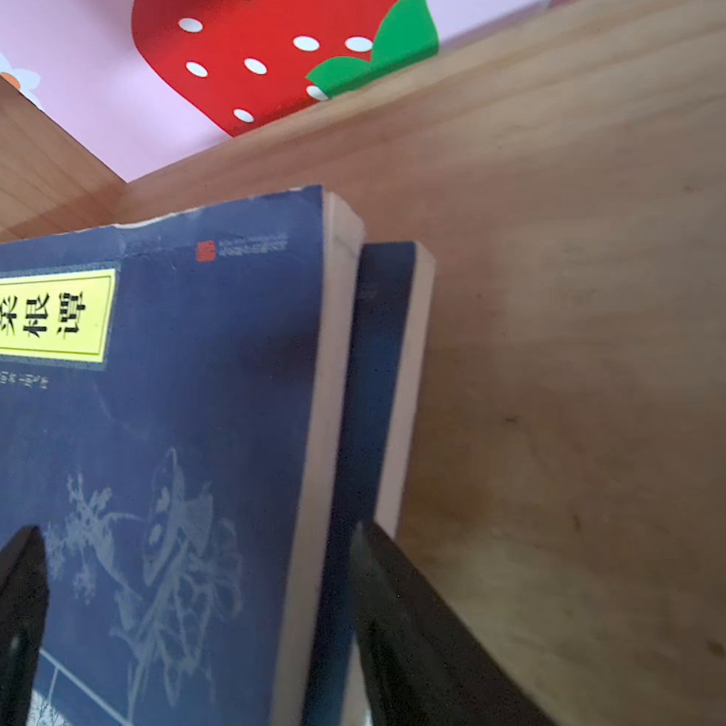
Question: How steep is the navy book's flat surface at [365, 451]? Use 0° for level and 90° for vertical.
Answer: 14 deg.

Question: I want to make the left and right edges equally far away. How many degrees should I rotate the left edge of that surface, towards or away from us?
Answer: Turn it 13 deg towards us.

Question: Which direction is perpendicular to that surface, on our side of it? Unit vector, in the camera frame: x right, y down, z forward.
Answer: [-0.23, -0.22, -0.95]

